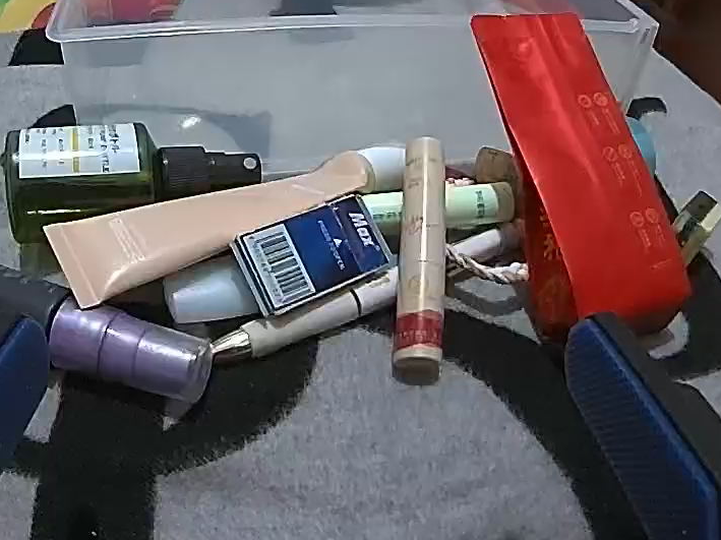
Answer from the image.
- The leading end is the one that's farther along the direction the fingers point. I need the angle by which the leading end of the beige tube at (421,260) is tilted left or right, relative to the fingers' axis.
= 9 degrees right
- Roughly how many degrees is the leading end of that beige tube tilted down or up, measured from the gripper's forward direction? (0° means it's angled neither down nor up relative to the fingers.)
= 37 degrees up
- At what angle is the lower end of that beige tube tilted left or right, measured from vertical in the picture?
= 3 degrees left
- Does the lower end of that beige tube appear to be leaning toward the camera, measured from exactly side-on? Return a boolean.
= true
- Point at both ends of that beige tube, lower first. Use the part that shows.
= (414,382) and (425,137)
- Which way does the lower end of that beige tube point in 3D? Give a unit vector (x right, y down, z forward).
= (-0.09, 0.89, -0.44)
